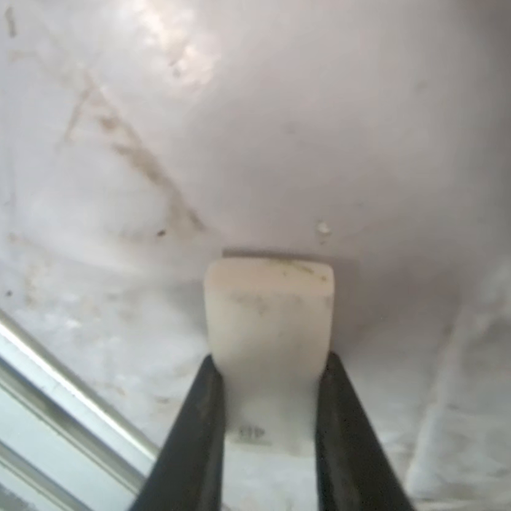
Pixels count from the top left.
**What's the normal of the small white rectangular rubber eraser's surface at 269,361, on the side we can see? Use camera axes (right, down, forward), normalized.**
[-0.13, 0.52, -0.85]

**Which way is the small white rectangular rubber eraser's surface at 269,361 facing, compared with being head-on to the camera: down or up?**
Down

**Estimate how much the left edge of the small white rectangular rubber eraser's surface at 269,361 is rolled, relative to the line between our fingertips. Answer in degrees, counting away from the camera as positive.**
5

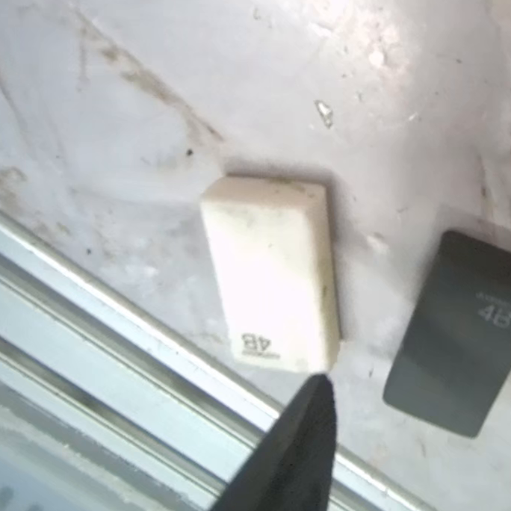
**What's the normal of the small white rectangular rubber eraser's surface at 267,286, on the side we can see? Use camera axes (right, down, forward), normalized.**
[-0.42, 0.60, -0.69]

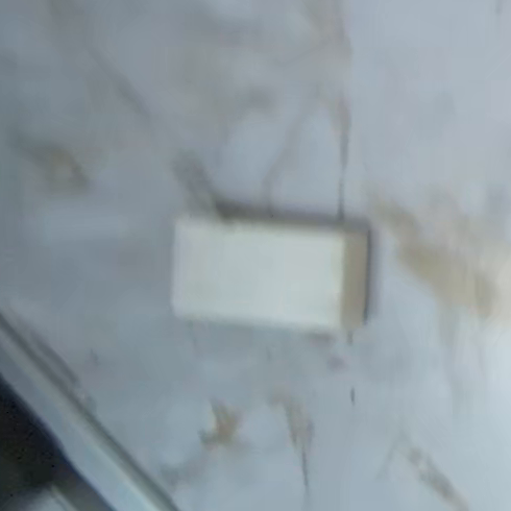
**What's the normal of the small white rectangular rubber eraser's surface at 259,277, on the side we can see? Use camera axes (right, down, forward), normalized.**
[-0.66, 0.07, -0.75]

